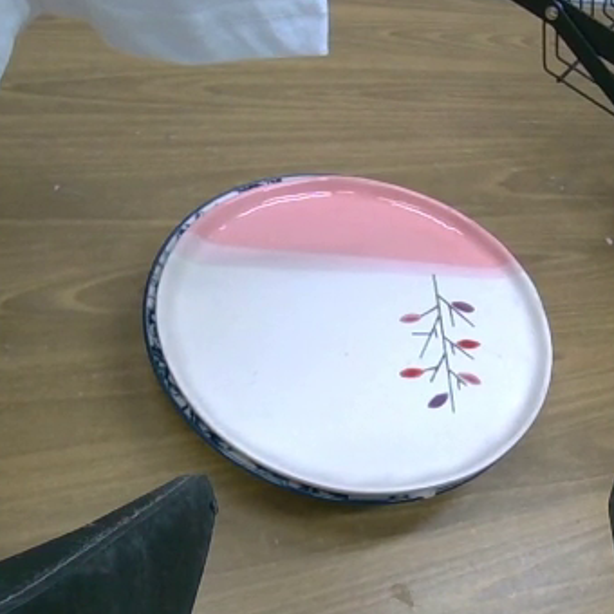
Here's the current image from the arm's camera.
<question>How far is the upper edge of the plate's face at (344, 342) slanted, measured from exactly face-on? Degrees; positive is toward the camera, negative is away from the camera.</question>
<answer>-38</answer>
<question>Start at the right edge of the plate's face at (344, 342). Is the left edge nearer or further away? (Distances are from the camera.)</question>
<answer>Nearer</answer>
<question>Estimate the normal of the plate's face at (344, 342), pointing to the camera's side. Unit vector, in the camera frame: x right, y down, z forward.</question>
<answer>[0.12, -0.64, -0.76]</answer>
